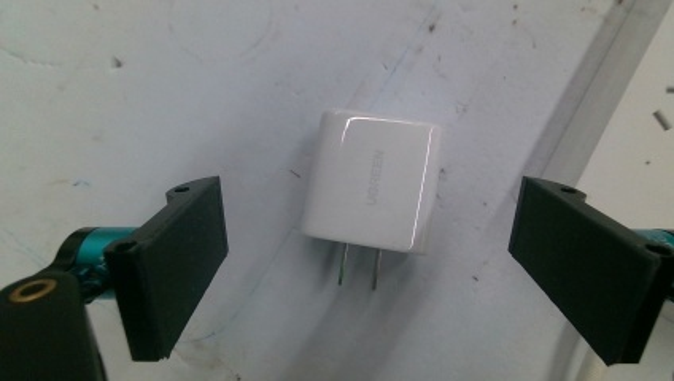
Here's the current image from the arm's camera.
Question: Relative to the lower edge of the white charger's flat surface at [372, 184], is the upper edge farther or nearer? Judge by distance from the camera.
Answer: farther

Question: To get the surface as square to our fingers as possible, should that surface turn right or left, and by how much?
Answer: turn it 4 degrees right

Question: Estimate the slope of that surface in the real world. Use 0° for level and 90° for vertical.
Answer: 3 degrees

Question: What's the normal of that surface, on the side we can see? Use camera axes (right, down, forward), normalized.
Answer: x=-0.06, y=-0.12, z=-0.99

